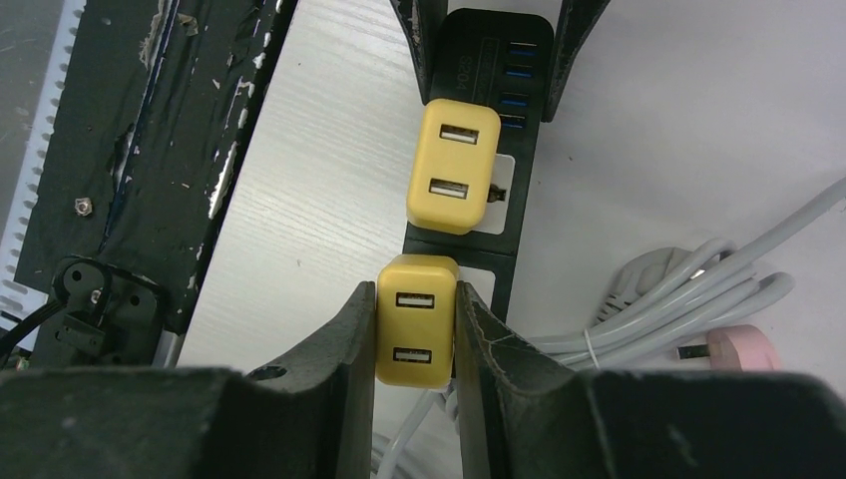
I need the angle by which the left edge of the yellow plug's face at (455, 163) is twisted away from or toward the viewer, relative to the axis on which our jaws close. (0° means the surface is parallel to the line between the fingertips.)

Away from the viewer by 1°

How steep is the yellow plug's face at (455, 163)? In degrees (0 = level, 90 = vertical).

7°

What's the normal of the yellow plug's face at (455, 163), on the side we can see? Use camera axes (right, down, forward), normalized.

x=-0.02, y=0.00, z=-1.00

